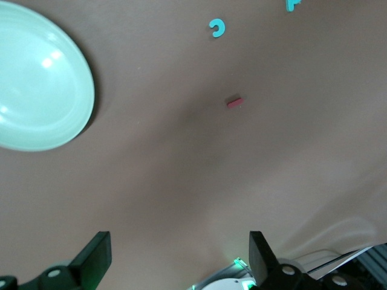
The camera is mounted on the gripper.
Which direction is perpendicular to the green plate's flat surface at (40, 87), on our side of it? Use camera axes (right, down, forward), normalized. x=0.15, y=0.39, z=-0.91
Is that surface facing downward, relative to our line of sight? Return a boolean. true
